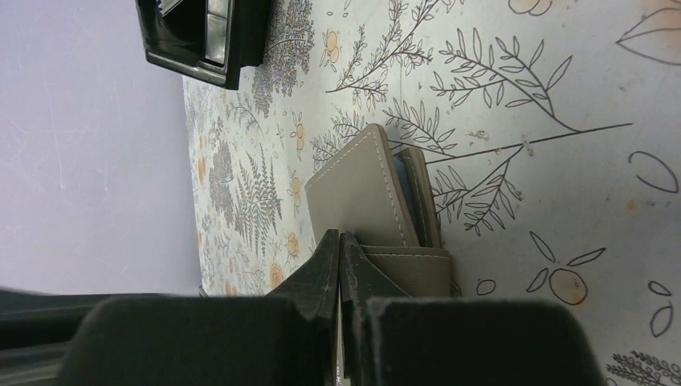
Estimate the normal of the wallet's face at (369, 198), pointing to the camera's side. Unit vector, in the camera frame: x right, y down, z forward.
[-0.85, 0.07, -0.52]
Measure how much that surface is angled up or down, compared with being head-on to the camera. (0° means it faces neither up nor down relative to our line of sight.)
7° down
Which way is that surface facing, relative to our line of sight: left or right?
Left
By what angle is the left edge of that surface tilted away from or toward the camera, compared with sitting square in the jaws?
58° away
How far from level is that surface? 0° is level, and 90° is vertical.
2°
